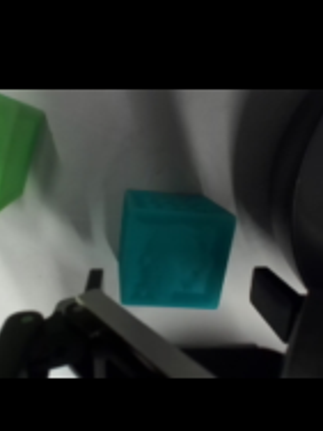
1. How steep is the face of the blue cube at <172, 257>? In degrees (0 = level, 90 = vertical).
2°.
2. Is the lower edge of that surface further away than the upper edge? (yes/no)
Yes.
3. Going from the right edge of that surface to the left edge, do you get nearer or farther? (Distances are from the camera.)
Nearer.
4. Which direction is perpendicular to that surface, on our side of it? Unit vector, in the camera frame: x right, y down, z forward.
[0.16, 0.19, -0.97]
